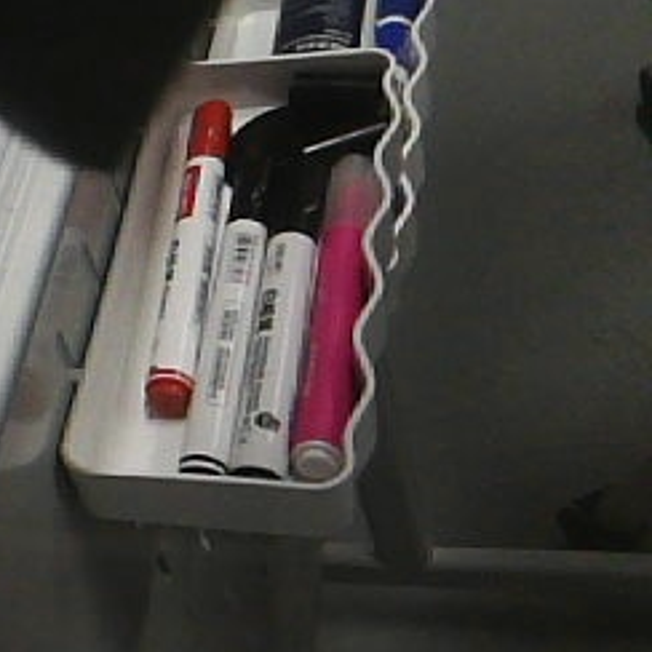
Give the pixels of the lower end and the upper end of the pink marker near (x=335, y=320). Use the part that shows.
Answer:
(x=313, y=481) and (x=358, y=155)
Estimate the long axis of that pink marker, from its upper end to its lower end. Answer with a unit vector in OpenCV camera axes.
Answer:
[-0.10, 0.76, -0.65]
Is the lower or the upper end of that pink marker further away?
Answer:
The upper end.
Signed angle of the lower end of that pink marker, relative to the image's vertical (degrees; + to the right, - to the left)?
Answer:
-8
